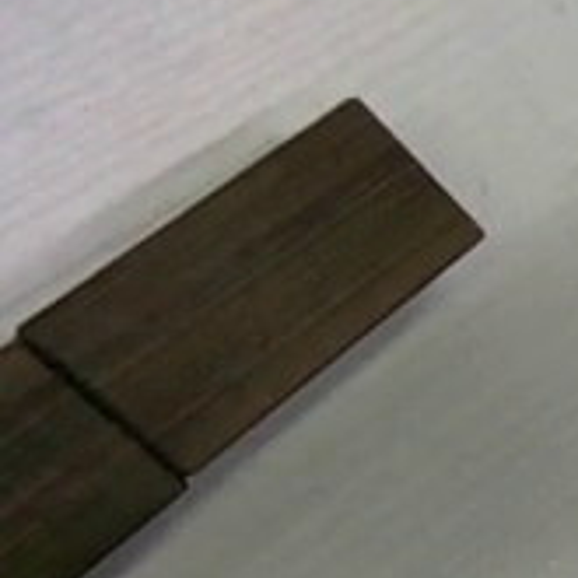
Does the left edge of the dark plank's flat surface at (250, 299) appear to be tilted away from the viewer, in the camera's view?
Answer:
no
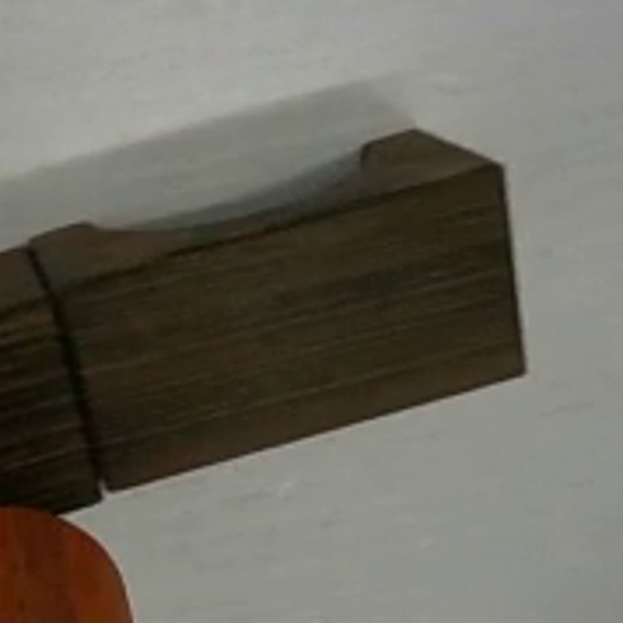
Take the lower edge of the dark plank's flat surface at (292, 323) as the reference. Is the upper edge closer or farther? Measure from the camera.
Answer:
closer
